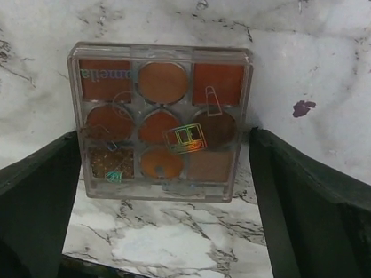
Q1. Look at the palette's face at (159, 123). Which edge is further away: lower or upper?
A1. the lower edge

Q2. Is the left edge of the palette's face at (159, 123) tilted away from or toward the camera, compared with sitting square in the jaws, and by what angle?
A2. 1° toward the camera

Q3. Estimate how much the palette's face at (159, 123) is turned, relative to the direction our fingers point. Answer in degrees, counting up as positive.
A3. 21

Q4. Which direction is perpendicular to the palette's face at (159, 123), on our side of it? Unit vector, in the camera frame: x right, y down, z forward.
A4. (0.03, 0.59, -0.80)

